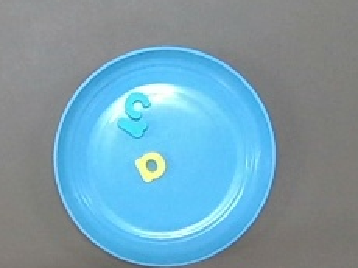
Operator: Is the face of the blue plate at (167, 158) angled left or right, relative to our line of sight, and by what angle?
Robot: Right by 6 degrees
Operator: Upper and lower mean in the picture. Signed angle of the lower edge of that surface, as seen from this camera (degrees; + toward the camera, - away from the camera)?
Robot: -3
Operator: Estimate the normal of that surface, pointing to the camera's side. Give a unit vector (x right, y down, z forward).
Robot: x=0.12, y=0.02, z=-0.99
